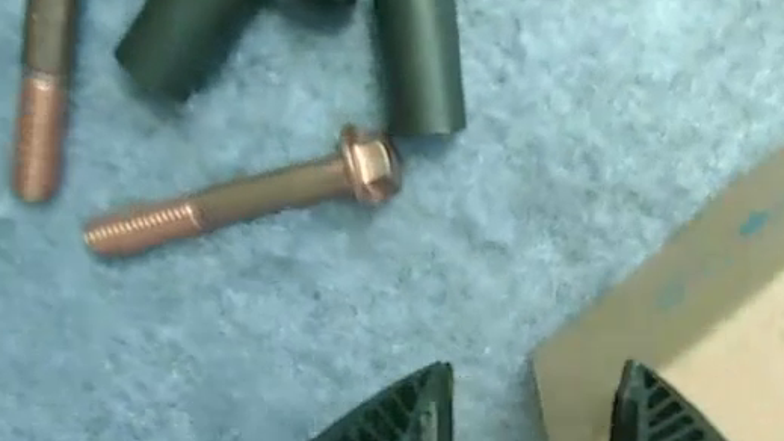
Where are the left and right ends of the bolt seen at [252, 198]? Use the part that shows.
[86, 244] and [397, 157]

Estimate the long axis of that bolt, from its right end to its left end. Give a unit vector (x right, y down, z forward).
x=-0.94, y=0.26, z=0.23

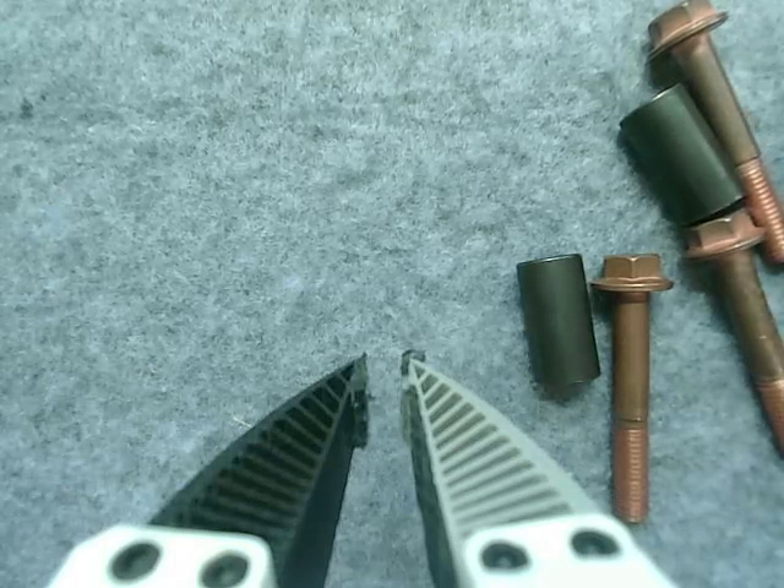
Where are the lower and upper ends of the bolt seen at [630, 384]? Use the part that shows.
[631, 523] and [630, 255]

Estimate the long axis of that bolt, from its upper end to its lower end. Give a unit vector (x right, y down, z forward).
x=0.06, y=0.99, z=0.12

